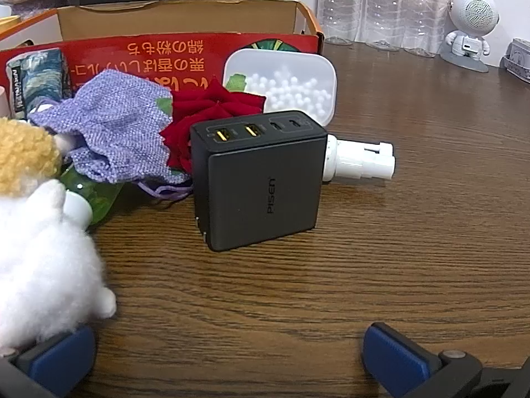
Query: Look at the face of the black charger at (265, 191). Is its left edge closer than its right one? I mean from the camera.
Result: yes
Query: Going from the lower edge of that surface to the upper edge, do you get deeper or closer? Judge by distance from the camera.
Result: closer
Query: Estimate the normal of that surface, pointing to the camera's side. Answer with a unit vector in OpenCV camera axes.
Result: [0.39, 0.51, -0.76]
